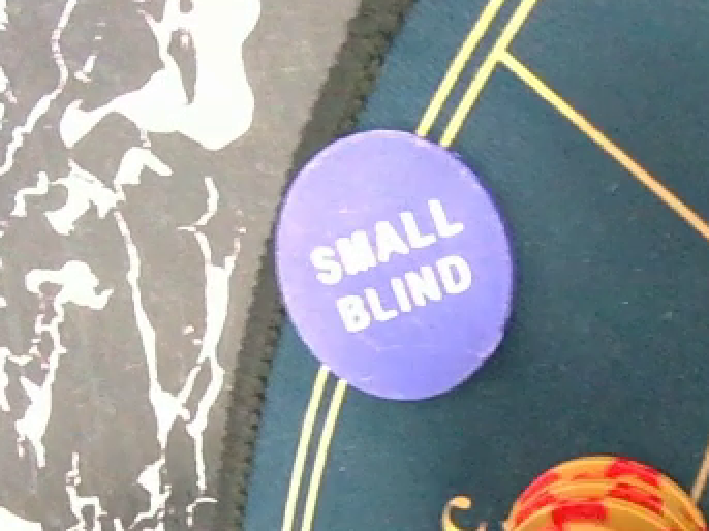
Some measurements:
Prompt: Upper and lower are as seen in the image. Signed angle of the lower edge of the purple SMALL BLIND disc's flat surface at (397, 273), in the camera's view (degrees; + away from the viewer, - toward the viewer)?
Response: 6

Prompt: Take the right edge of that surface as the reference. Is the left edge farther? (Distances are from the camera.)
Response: Yes.

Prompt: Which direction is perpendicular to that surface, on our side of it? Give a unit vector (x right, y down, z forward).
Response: [-0.50, 0.09, -0.86]

